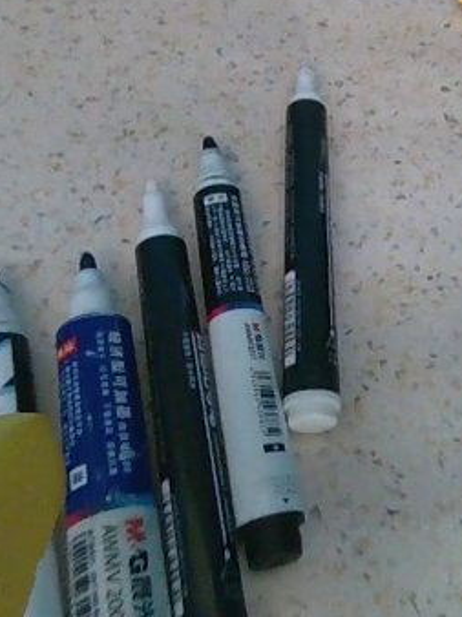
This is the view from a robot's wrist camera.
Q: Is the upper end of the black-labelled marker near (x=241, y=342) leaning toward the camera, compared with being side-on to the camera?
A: No.
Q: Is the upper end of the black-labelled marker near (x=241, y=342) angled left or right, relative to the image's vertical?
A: Left.
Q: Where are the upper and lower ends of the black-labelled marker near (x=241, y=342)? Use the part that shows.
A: (x=207, y=137) and (x=278, y=565)
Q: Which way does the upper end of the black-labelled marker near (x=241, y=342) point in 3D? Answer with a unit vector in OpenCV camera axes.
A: (-0.15, -0.87, 0.47)
